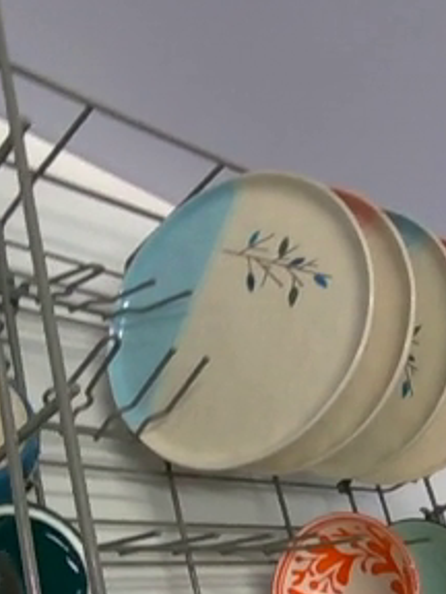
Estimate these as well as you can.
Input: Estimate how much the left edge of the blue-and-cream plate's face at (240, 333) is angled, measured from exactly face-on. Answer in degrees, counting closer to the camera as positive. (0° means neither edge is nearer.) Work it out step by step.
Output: Normal (right, down, forward): (-0.51, -0.34, -0.79)
Result: -31
